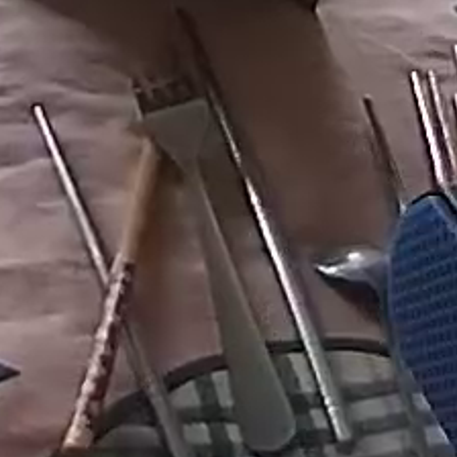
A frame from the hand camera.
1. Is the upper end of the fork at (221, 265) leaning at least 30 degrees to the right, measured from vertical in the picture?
no
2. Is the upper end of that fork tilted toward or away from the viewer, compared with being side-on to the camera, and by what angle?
away by 45 degrees
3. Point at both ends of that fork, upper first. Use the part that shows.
(166, 73) and (272, 456)
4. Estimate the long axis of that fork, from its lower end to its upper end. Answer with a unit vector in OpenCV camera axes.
x=-0.21, y=-0.67, z=0.71
